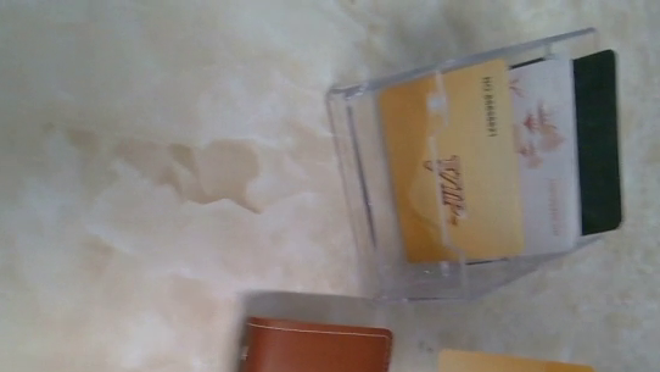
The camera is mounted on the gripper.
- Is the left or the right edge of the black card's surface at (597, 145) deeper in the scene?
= right
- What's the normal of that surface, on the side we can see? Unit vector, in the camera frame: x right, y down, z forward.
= (0.39, -0.03, -0.92)
